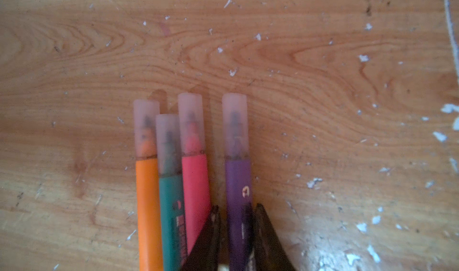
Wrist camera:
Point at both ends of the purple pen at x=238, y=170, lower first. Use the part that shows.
x=242, y=270 and x=235, y=93
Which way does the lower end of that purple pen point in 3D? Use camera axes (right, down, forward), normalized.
[0.03, 0.99, -0.13]
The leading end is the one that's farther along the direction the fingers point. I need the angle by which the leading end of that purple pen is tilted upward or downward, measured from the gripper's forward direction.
upward by 52°
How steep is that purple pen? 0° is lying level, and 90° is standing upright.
7°
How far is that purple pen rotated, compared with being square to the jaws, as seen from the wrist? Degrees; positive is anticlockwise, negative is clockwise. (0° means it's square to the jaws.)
2
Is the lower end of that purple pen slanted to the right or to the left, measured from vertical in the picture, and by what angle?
to the right by 2°
